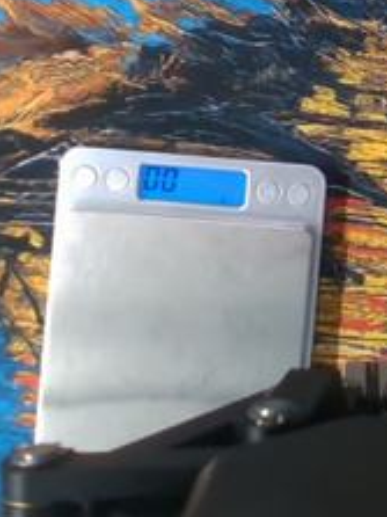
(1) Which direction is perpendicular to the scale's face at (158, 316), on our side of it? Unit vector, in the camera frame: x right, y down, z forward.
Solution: x=-0.19, y=0.10, z=-0.98
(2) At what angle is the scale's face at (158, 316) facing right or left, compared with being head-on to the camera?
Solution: left by 13 degrees
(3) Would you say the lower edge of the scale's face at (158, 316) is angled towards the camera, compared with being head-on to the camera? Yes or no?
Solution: no
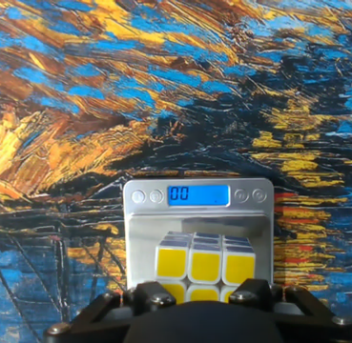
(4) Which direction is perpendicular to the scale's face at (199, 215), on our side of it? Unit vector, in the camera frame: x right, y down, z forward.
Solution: x=-0.09, y=0.09, z=-0.99
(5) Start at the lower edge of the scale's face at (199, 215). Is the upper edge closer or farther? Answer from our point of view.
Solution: closer
